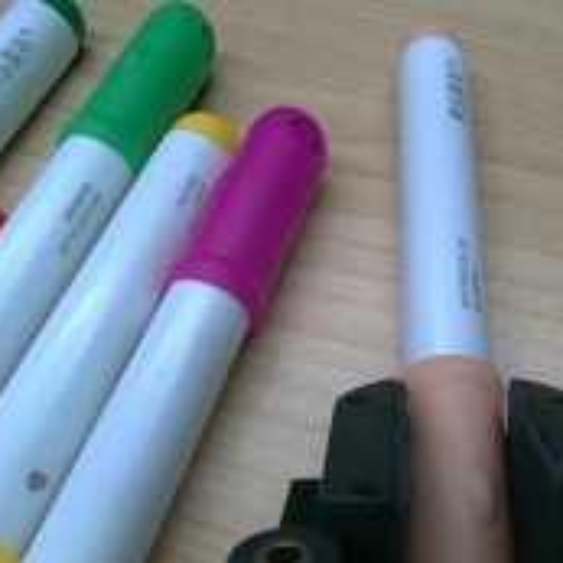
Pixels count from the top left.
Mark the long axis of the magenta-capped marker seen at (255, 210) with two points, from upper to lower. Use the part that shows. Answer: (306, 114) and (207, 304)
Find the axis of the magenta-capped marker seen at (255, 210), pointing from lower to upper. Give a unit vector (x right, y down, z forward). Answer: (0.37, -0.77, 0.52)
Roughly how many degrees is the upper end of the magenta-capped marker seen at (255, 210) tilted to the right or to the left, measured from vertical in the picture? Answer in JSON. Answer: {"direction": "right", "degrees": 28}
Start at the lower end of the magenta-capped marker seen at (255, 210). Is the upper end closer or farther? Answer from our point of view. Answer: Farther
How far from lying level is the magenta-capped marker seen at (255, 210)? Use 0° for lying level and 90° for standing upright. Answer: 2°
